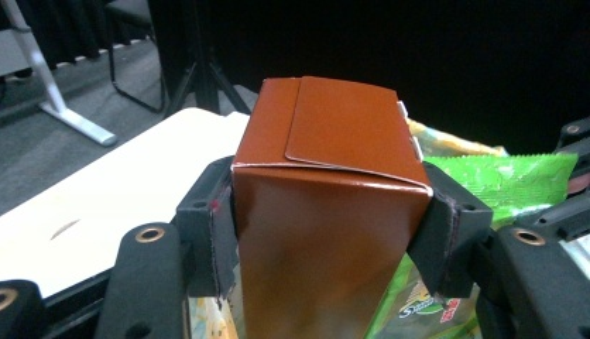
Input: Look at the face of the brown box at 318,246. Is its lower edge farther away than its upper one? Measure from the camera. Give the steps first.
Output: Normal (right, down, forward): [-0.05, 0.55, -0.83]
Result: yes
